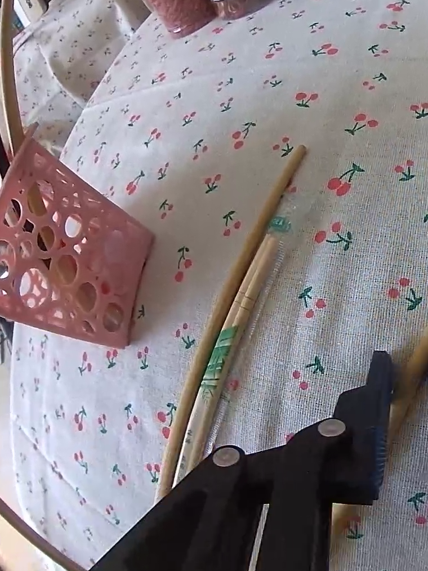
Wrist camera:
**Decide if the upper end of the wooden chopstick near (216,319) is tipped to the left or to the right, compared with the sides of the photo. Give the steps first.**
Ends: upper (305,146); lower (161,503)
Result: right

